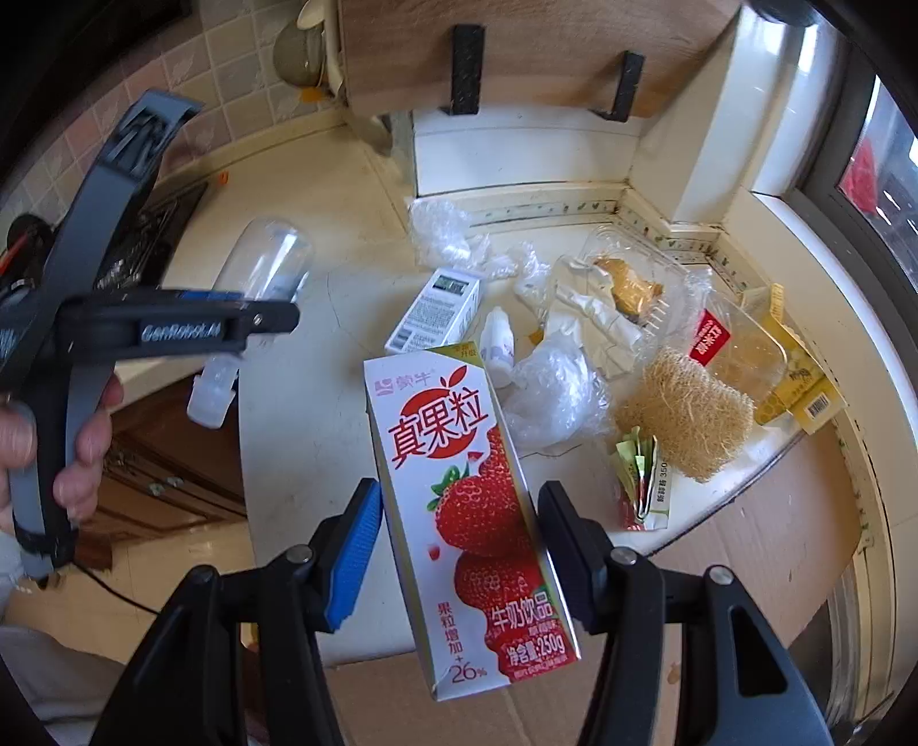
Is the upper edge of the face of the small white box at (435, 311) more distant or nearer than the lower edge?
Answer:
More distant
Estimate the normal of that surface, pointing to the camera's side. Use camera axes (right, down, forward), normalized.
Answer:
[0.01, -0.52, -0.85]
